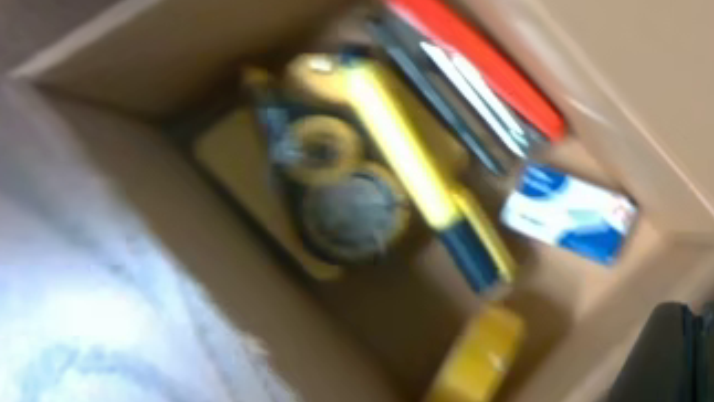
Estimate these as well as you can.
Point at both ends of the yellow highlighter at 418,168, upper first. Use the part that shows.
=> 333,43 and 501,287
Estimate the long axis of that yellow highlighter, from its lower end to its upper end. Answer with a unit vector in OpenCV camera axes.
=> (-0.55, -0.83, 0.07)
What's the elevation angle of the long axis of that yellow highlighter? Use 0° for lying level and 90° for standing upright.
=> 3°
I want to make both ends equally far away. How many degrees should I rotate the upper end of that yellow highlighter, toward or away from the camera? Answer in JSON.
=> {"turn": "toward", "degrees": 4}
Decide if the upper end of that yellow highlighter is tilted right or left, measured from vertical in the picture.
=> Left
